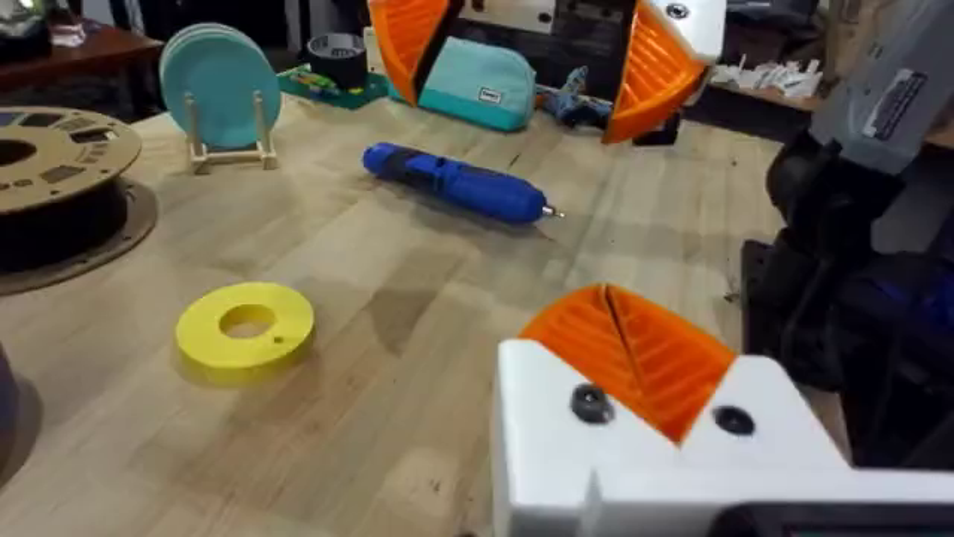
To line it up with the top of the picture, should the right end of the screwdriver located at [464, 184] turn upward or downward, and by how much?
Turn it up by 18 degrees.
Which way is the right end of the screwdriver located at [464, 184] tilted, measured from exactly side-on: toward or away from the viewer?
Toward.
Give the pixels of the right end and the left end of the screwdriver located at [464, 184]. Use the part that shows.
[562, 216] and [364, 152]
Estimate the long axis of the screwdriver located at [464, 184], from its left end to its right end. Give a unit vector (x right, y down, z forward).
[0.89, 0.34, -0.32]
